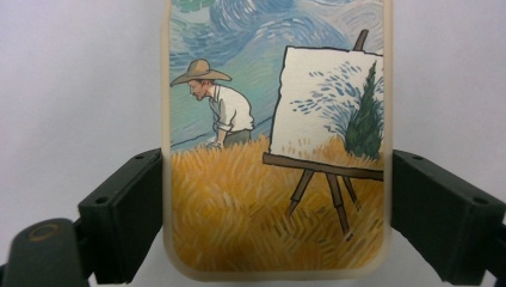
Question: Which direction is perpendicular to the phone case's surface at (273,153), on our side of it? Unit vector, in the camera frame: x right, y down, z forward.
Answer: [-0.03, 0.01, -1.00]

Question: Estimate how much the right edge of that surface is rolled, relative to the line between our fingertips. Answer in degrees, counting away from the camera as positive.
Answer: -1

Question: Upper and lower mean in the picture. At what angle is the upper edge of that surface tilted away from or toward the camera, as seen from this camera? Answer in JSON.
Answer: {"direction": "toward", "degrees": 3}

